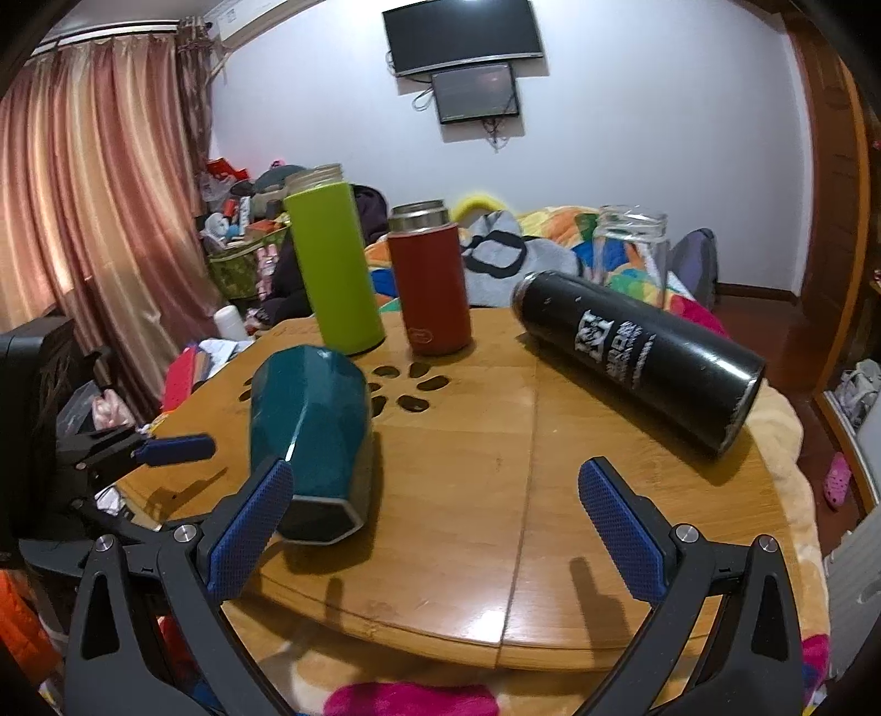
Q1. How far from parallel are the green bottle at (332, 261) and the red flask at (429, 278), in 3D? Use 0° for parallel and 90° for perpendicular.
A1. 3°

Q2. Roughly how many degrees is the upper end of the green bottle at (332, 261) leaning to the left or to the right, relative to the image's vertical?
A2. To the left by 13°

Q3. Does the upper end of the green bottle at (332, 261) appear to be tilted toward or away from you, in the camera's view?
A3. Toward me

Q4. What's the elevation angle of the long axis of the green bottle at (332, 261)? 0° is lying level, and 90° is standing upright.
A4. 88°

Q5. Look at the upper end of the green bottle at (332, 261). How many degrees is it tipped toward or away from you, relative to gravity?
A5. Away from me by 1°

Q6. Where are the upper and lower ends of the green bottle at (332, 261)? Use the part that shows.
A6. (313, 168) and (356, 354)

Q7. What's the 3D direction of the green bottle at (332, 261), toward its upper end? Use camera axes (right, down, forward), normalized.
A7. x=-0.13, y=-0.87, z=-0.47

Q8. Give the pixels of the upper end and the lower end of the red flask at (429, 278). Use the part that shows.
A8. (414, 203) and (444, 354)

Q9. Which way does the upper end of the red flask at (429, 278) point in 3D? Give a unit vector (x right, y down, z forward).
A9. x=-0.18, y=-0.88, z=-0.45

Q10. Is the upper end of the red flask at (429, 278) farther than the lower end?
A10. Nope

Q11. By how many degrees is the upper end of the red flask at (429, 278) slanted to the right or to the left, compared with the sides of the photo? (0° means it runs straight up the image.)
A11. To the left by 11°

